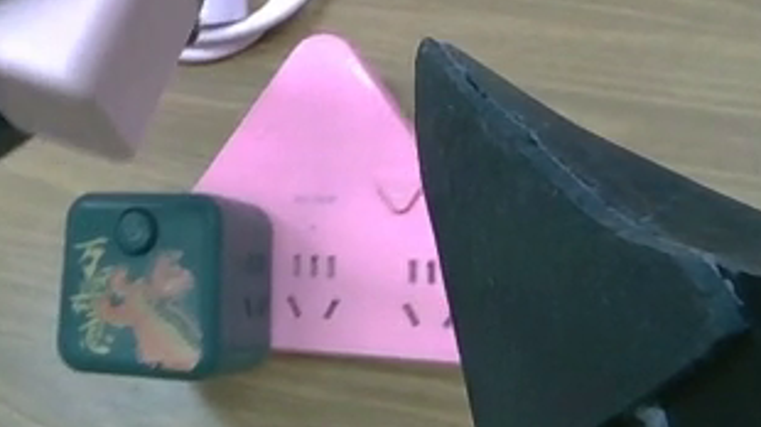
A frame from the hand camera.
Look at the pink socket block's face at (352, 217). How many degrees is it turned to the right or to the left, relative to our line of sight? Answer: 16 degrees left
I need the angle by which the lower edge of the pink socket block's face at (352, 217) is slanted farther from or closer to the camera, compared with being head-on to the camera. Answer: 7 degrees closer
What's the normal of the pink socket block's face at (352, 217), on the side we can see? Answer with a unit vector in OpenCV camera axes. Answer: x=-0.25, y=-0.13, z=-0.96
